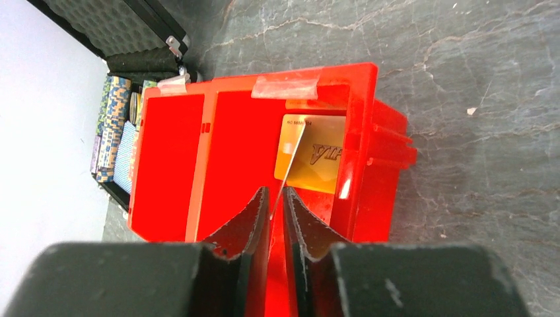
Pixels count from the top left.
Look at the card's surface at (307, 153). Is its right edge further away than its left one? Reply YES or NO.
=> NO
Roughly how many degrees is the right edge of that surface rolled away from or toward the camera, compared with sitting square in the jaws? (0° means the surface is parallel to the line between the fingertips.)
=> 39° toward
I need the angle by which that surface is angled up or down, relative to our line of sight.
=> 8° up
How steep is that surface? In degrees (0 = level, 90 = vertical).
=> 4°
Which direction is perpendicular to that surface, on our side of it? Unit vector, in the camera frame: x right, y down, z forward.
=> x=-0.63, y=-0.10, z=-0.77
